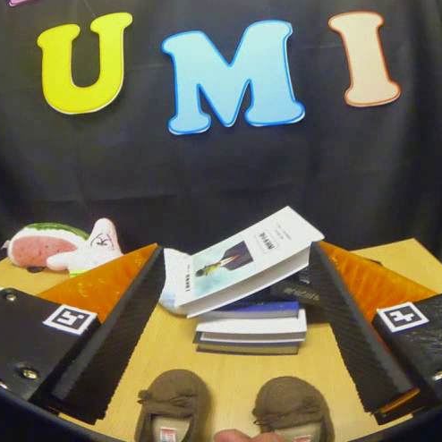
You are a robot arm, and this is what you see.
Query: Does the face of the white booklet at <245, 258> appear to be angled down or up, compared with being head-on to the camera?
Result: Up
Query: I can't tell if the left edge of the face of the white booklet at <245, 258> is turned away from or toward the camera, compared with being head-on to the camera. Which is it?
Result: Away
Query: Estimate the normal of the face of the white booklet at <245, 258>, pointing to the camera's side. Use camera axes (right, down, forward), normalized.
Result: (-0.51, -0.77, -0.38)
